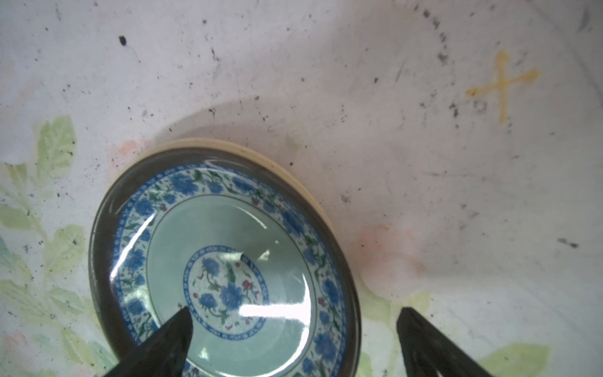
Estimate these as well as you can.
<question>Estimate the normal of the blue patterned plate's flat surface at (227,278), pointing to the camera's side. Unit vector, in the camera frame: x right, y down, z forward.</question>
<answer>(-0.21, 0.15, -0.97)</answer>
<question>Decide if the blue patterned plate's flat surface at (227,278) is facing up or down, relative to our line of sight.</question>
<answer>down</answer>
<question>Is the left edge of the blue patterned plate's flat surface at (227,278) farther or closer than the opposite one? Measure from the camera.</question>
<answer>farther</answer>
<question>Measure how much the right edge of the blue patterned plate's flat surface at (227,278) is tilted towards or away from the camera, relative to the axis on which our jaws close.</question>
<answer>towards the camera by 14 degrees</answer>
